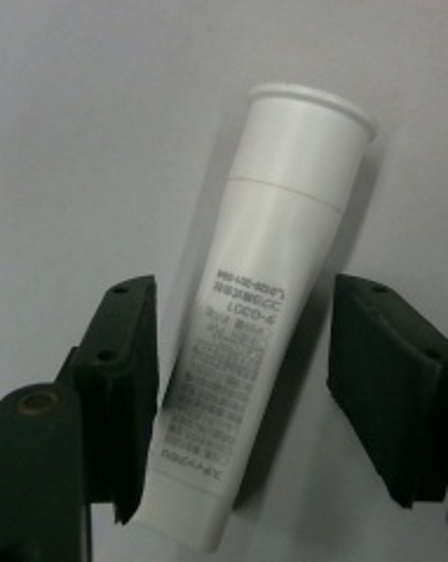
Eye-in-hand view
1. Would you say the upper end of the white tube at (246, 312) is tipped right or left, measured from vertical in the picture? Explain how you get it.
Ends: upper (320, 90); lower (170, 540)
Result: Right.
